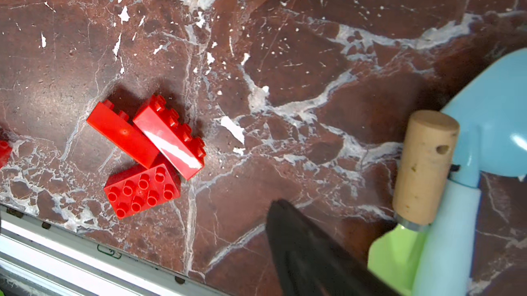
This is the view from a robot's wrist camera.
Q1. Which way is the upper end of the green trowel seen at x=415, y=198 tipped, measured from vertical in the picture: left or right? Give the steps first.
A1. Ends: upper x=439, y=112; lower x=391, y=288
Result: Right

